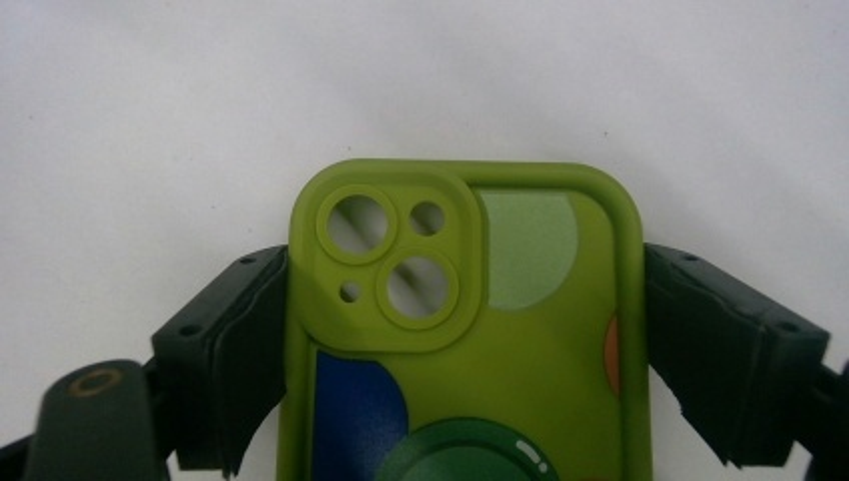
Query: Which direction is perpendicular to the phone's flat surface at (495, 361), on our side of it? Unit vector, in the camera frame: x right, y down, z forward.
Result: (0.00, -0.13, -0.99)
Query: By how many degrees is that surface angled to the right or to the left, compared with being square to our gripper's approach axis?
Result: 0°
